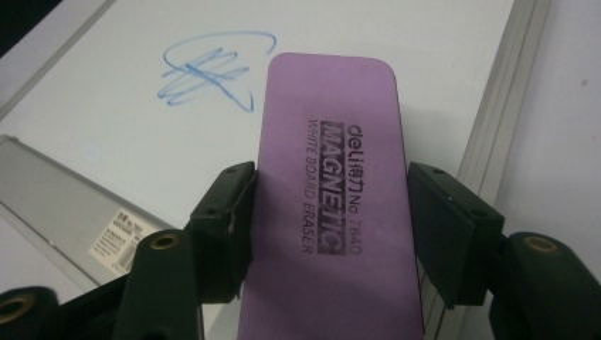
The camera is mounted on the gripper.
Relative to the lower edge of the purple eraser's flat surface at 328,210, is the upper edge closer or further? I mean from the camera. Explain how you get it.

Normal (right, down, forward): [-0.04, -0.37, -0.93]
Result: Further

